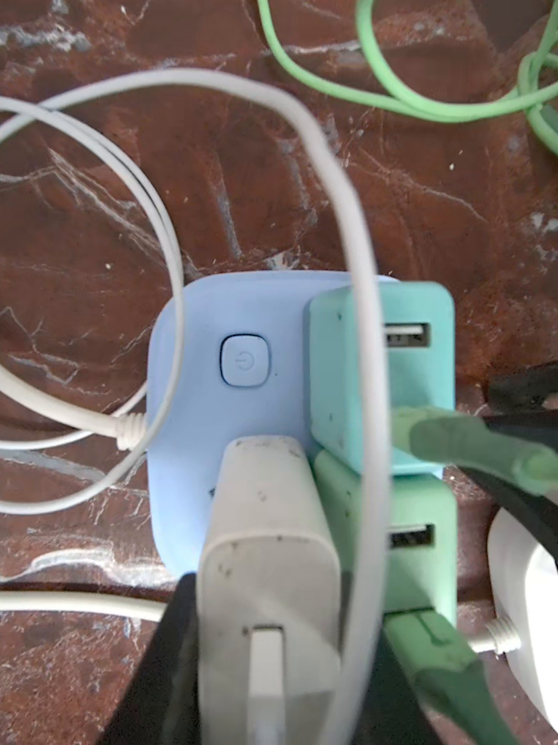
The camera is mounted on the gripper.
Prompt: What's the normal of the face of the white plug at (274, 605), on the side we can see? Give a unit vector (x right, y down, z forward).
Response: x=0.04, y=0.10, z=-0.99

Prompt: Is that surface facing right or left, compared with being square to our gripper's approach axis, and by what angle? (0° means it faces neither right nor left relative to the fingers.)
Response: right by 1 degree

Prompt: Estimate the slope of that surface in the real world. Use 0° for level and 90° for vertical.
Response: 6 degrees

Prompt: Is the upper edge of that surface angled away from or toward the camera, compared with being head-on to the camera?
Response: toward the camera

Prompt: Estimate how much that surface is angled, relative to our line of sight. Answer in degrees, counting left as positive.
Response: -2

